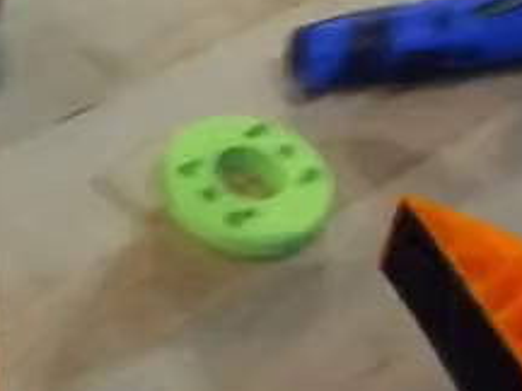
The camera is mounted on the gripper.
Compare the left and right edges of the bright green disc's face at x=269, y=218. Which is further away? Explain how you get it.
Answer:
Normal (right, down, forward): (0.25, -0.61, -0.76)
Result: The right edge.
